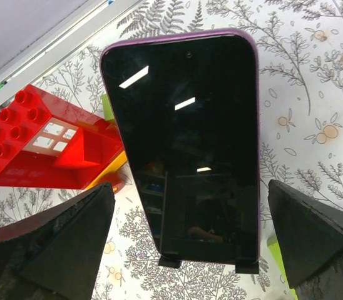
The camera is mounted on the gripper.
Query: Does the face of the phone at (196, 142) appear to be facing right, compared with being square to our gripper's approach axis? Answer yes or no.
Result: No.
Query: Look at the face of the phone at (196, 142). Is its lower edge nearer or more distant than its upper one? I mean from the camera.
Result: More distant.
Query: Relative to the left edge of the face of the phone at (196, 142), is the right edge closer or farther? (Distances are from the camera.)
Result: Closer.
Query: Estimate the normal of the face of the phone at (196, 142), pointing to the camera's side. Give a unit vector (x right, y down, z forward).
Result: x=-0.23, y=0.55, z=-0.80
